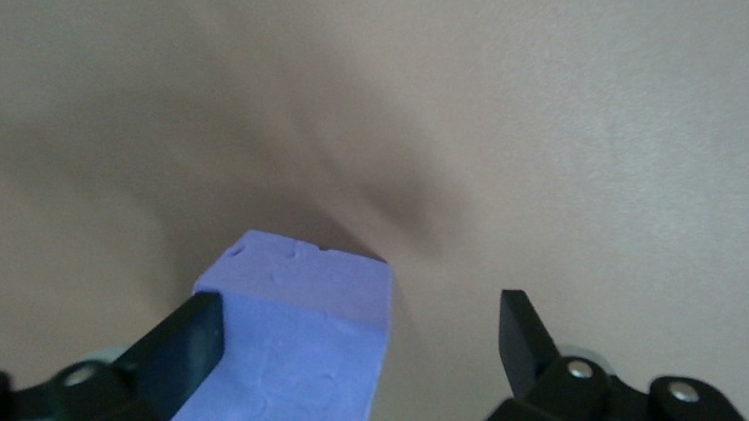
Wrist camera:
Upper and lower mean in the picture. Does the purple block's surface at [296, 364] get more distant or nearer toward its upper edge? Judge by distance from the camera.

Nearer

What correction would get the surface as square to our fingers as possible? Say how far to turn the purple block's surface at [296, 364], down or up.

Turn it up by 3 deg

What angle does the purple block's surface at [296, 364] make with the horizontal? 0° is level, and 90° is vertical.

3 deg

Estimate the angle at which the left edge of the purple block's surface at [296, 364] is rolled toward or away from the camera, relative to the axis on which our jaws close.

Away by 1 deg

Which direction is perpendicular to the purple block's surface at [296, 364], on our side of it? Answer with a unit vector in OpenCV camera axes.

x=-0.06, y=0.30, z=-0.95

